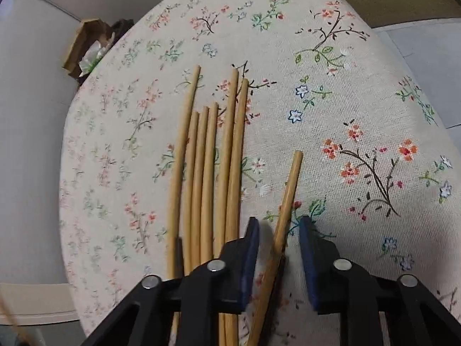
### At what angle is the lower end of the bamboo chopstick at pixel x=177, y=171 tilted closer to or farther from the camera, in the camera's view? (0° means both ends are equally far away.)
closer by 8 deg

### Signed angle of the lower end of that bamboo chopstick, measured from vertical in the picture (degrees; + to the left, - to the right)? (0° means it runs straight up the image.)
7

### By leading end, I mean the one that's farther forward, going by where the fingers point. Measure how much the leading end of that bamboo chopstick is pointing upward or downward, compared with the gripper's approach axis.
up by 66 deg

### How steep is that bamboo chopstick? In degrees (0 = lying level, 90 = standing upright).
1 deg

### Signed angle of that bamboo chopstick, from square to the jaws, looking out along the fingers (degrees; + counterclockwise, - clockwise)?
-4

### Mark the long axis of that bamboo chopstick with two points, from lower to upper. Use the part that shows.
x=172, y=278 and x=198, y=65

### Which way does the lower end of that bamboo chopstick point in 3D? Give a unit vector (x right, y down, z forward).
(-0.09, 0.99, -0.13)

